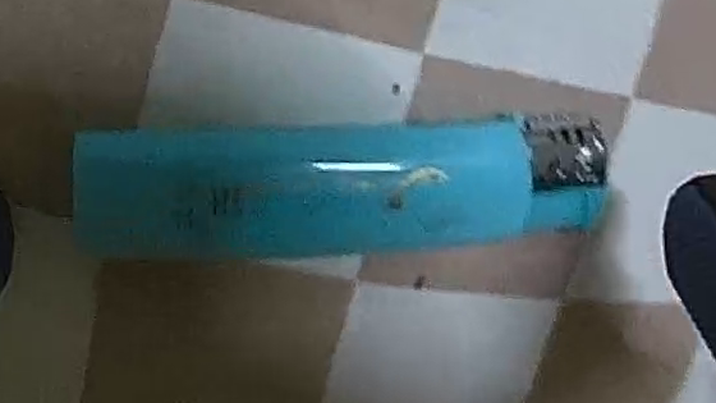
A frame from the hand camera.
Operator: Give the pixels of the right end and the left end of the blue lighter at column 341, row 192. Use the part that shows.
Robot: column 608, row 171 and column 73, row 194
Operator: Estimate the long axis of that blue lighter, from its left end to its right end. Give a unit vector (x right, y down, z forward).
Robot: [0.97, -0.05, 0.23]
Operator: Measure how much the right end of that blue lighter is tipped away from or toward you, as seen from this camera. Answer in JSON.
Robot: {"direction": "away", "degrees": 14}
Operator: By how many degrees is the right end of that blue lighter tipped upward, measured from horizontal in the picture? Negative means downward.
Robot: 2
